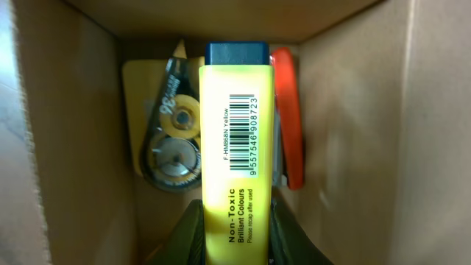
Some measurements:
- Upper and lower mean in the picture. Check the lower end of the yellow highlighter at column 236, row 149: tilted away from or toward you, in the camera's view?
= Away
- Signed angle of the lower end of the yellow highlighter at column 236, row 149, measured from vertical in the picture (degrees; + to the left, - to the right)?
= 0
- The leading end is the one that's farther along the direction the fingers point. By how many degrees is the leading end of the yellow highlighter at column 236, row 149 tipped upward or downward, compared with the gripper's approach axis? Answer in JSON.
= {"direction": "up", "degrees": 75}
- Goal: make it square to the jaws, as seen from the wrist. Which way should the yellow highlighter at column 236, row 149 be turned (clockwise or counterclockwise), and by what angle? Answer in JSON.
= {"turn": "CW", "degrees": 1}
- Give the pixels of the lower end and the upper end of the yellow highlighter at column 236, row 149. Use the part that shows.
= column 237, row 264 and column 236, row 42
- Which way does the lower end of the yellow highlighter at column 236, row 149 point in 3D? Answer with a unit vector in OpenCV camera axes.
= (0.01, 0.99, 0.17)
